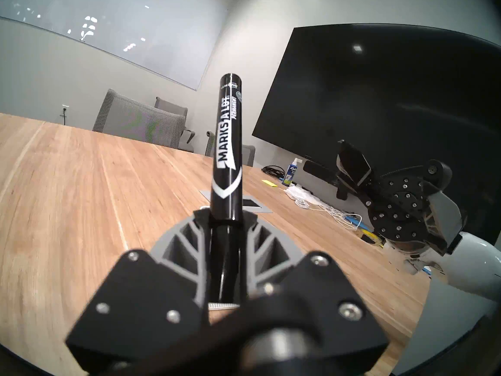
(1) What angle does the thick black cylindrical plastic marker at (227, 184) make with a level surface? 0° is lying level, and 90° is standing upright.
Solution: 45°
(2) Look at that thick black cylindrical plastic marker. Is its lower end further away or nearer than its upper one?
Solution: Nearer
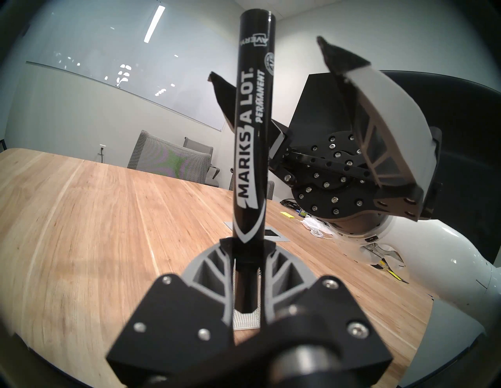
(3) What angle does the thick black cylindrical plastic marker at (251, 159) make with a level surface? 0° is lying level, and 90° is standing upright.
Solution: 71°
